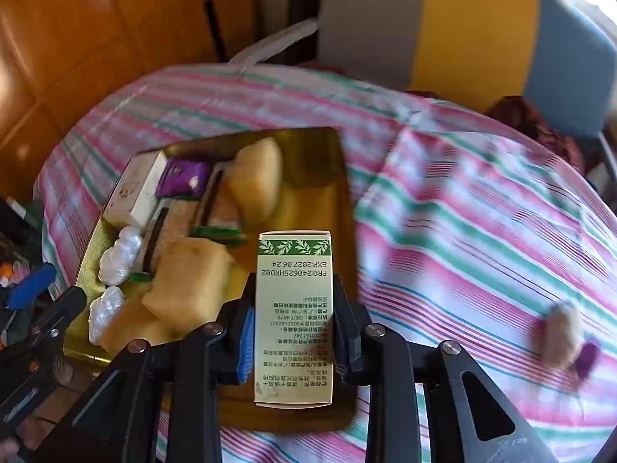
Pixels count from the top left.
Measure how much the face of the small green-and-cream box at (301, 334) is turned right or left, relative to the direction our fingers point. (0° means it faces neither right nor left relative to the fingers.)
Left by 3 degrees.
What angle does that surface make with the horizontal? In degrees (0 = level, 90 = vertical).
9 degrees.
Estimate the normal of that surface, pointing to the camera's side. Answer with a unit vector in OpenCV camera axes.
x=0.02, y=-0.38, z=-0.92
